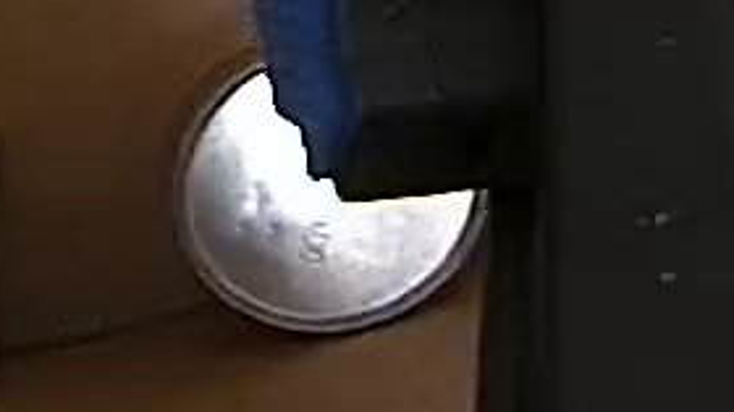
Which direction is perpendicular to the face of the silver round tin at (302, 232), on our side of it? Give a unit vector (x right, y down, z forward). [0.05, 0.12, -0.99]
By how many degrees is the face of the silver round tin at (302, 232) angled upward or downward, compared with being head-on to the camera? 8 degrees downward
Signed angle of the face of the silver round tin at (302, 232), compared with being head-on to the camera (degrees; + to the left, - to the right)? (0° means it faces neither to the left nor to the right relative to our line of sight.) -1
